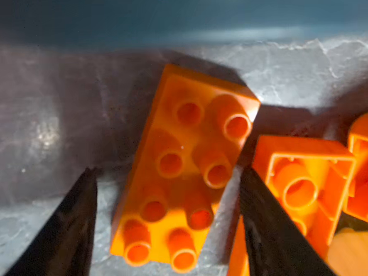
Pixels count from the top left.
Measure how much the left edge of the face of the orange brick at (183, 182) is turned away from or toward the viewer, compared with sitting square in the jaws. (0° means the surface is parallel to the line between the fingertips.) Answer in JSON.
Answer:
{"direction": "toward", "degrees": 5}
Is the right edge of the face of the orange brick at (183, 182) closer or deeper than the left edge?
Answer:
Deeper
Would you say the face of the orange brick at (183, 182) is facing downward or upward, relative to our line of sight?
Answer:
Down
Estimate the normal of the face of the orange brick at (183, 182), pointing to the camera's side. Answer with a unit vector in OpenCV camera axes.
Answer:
(0.14, 0.46, -0.88)
